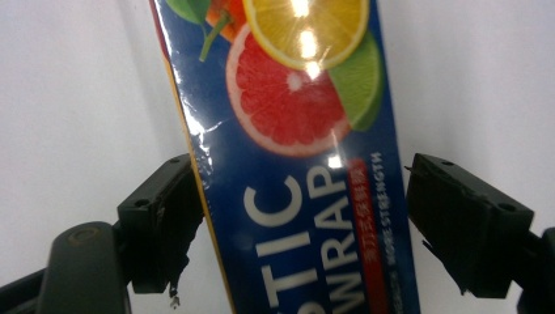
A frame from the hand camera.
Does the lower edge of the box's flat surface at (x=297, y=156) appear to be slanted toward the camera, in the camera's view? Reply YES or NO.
NO
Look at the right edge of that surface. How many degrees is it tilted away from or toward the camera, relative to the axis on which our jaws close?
7 deg away from the camera
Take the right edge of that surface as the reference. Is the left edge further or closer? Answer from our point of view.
Closer
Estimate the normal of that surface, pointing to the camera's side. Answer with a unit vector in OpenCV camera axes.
[0.12, 0.14, -0.98]
